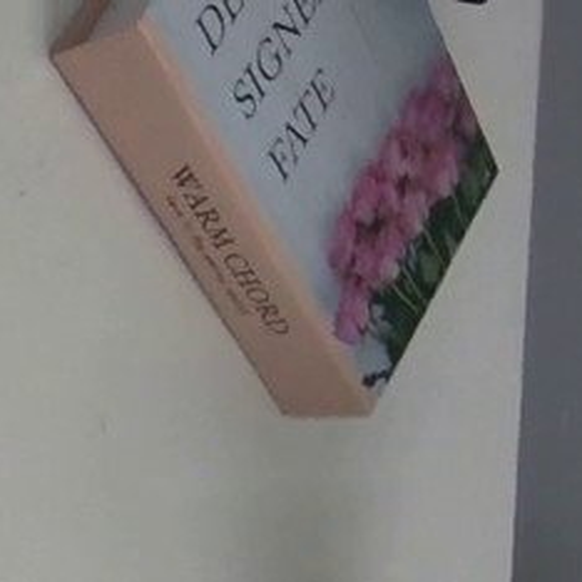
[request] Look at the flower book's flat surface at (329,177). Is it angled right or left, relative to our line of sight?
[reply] right
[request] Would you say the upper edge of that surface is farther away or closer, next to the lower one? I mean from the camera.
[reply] farther away
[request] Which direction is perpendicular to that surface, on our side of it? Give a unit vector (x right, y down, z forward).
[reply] [0.84, -0.10, -0.53]
